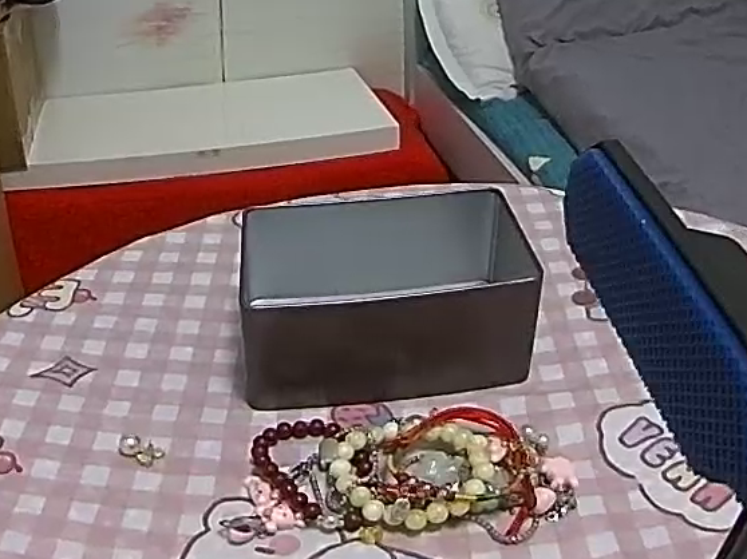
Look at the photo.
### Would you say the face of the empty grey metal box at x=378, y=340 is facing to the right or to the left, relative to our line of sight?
Right

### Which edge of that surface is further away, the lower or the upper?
Lower

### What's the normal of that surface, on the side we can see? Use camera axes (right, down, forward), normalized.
(0.13, 0.57, -0.81)

